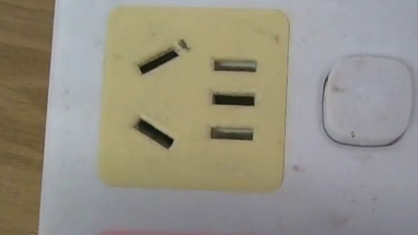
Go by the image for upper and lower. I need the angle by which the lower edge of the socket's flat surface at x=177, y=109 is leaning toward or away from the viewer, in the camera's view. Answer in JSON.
{"direction": "toward", "degrees": 17}
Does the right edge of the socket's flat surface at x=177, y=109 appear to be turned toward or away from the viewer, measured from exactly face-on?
toward
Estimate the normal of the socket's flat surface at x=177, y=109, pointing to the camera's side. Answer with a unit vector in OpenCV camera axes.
[-0.07, -0.27, -0.96]
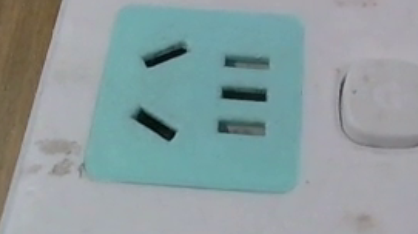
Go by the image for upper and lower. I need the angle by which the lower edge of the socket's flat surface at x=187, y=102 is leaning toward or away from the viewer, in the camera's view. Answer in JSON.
{"direction": "toward", "degrees": 27}
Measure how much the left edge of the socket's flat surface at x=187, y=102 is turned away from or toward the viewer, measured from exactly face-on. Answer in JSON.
{"direction": "away", "degrees": 6}
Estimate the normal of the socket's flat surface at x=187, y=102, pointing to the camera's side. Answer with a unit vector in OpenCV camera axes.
[-0.06, -0.44, -0.90]
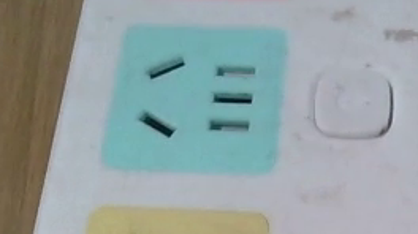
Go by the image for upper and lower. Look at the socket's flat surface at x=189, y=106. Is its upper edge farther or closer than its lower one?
farther
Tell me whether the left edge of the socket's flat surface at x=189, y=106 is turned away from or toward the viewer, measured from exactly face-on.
away
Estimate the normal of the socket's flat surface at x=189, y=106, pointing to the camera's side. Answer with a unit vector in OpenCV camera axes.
[-0.16, -0.58, -0.80]
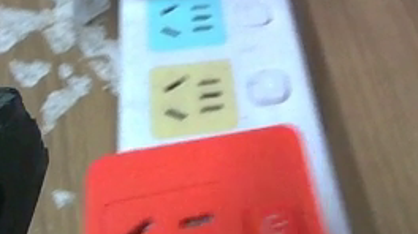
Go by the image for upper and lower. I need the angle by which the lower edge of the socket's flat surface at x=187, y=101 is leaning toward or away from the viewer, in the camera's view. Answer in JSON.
{"direction": "toward", "degrees": 33}
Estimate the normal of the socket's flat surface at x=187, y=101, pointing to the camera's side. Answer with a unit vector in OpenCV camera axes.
[0.00, -0.53, -0.85]
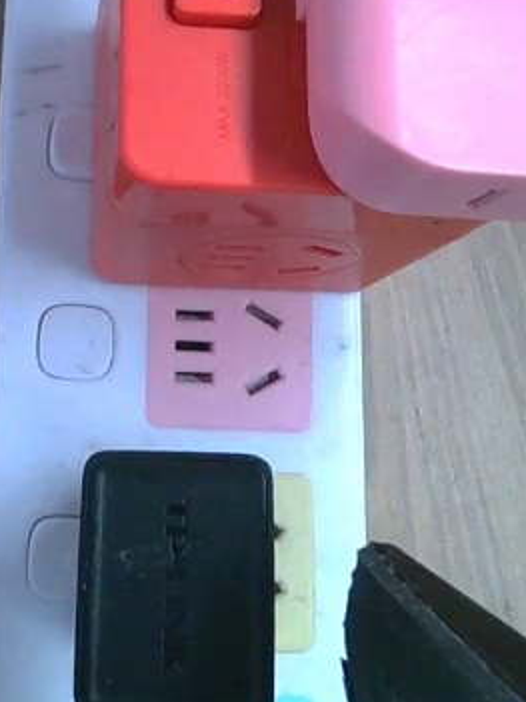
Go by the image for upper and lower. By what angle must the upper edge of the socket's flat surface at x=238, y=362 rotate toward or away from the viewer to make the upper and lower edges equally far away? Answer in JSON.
{"turn": "toward", "degrees": 7}
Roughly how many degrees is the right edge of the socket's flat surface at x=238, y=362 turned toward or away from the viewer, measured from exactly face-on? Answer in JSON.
{"direction": "away", "degrees": 13}
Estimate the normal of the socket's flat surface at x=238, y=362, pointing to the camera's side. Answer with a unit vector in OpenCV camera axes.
[0.25, -0.13, -0.96]
